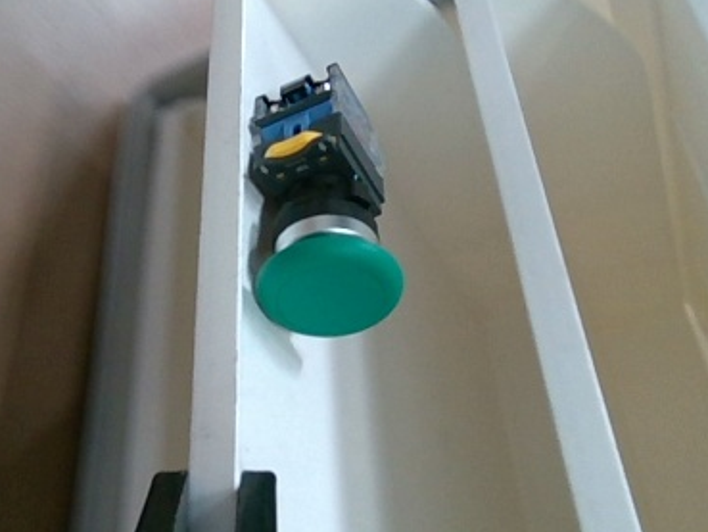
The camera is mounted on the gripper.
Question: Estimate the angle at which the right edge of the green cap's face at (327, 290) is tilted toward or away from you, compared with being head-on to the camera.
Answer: away from me by 4°

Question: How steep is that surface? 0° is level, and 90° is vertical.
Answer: 84°

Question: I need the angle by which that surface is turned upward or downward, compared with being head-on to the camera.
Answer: downward by 45°

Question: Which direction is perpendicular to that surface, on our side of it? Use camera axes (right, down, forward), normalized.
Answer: [0.07, 0.68, -0.73]

